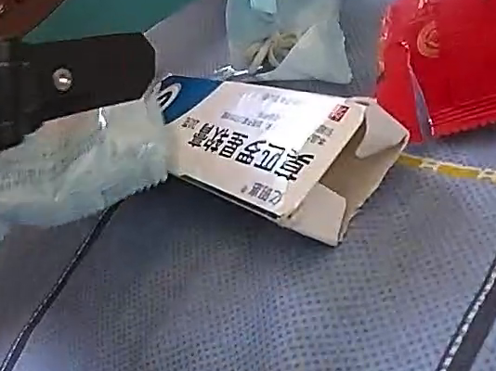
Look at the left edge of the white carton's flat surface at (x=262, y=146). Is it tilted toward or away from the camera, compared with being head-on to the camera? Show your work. Normal (right, down, forward): x=-0.56, y=-0.59, z=-0.58
Result: Away from the camera.
